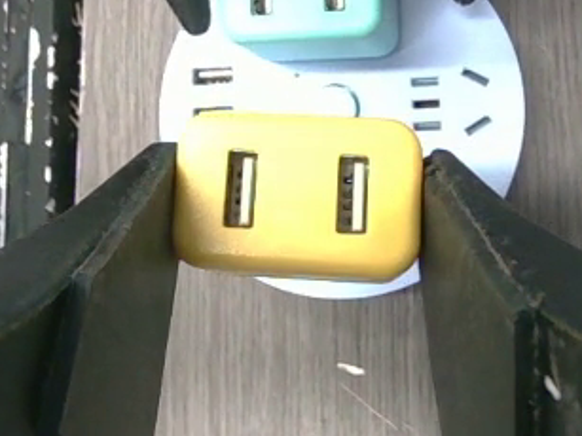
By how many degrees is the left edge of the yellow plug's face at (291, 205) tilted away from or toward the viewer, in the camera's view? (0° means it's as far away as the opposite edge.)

4 degrees away

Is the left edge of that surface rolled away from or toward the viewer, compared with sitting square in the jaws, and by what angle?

3 degrees away

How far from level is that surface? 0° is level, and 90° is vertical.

10 degrees

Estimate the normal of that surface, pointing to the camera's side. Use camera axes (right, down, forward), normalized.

[-0.07, 0.01, -1.00]

